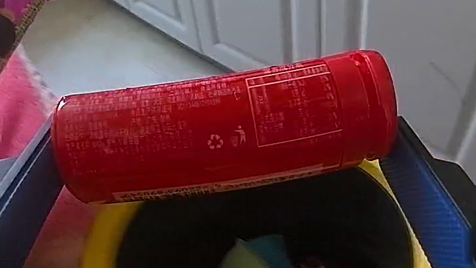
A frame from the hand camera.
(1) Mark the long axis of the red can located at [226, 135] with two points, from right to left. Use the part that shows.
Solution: [396, 99] and [54, 156]
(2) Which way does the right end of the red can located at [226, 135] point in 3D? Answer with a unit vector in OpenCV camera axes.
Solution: (0.98, -0.17, -0.02)
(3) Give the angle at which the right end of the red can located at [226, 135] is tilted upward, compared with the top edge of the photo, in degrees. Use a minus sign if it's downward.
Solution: 9
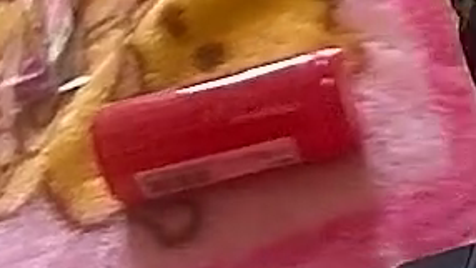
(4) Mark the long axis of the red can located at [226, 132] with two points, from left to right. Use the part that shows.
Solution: [97, 165] and [355, 97]
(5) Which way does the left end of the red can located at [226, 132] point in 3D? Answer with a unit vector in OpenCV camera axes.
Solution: (-0.94, 0.26, 0.23)
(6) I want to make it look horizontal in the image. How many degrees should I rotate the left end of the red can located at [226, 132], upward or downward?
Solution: turn it 15 degrees up
